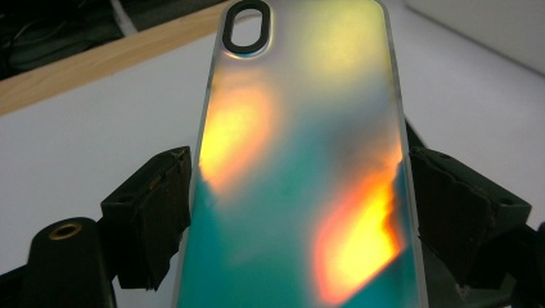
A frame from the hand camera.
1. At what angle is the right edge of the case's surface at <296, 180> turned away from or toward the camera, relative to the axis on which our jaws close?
Toward by 7 degrees
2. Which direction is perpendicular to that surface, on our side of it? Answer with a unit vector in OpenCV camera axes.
x=-0.13, y=-0.19, z=-0.97
